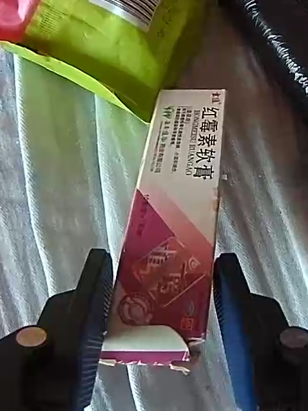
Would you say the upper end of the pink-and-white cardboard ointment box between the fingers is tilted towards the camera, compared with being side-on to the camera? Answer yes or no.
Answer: No
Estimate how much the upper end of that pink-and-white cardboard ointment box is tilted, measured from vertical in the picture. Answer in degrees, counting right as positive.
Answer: 9
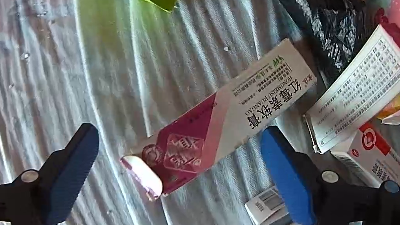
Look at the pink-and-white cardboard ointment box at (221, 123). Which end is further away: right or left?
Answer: Right
